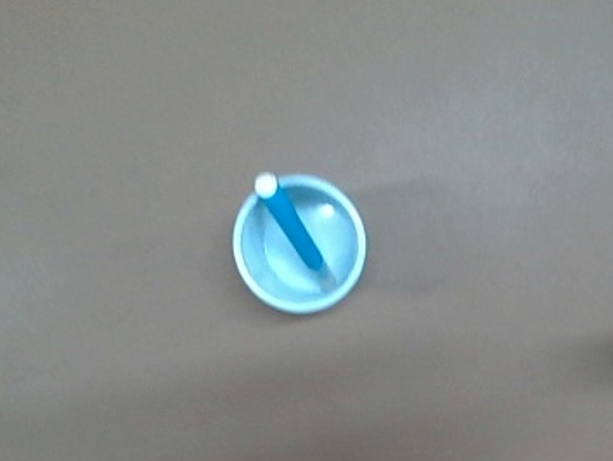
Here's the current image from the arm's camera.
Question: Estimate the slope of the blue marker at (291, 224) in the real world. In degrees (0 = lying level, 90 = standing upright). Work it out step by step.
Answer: Ends: lower (320, 271); upper (260, 174)
Axis, upper to lower (right, down, forward): (0.30, 0.51, 0.81)
Up: (-0.13, -0.03, -0.99)
Result: 59 degrees

